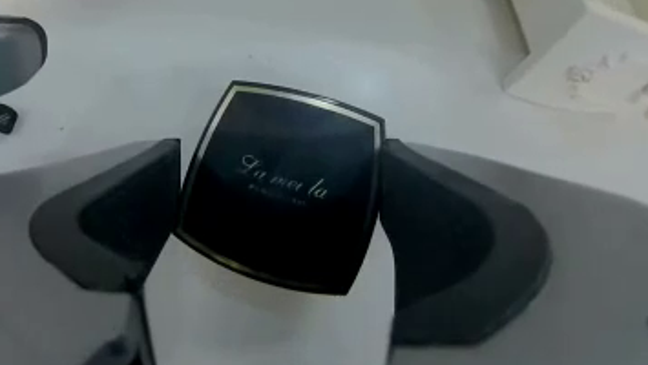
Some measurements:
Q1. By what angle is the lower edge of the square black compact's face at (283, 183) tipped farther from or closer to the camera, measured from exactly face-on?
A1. Farther by 4 degrees

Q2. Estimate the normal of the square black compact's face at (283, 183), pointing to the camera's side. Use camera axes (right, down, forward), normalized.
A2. x=0.09, y=0.06, z=-0.99

